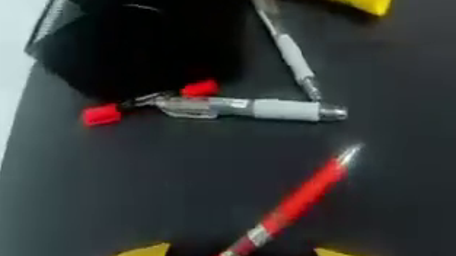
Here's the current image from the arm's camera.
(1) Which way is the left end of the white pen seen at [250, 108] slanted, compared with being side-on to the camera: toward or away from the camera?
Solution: Away
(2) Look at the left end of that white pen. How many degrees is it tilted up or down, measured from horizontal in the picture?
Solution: Up by 2°
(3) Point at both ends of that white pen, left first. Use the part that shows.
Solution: [153, 105] and [347, 112]
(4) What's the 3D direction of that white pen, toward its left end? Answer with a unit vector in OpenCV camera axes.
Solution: x=-0.87, y=-0.06, z=0.49
